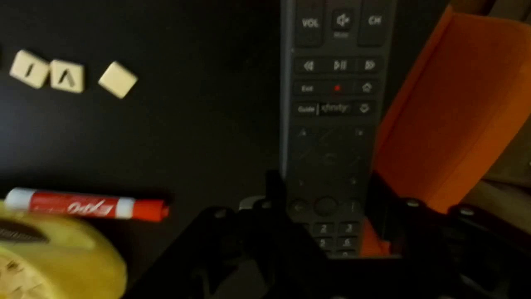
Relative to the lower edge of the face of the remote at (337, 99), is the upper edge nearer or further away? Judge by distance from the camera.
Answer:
Nearer.
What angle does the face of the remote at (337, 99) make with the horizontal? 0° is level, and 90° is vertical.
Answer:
11 deg.
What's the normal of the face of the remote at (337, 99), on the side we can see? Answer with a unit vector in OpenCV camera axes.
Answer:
[0.03, 0.35, -0.93]
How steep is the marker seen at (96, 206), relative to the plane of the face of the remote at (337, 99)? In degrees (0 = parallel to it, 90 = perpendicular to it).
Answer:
7 deg.
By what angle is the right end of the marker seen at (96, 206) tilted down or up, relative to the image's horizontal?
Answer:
5 deg down.
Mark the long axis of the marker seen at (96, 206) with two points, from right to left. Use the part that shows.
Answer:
(169, 212) and (5, 198)
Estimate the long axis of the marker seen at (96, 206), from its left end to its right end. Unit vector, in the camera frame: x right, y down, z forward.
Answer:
[0.97, 0.14, 0.21]
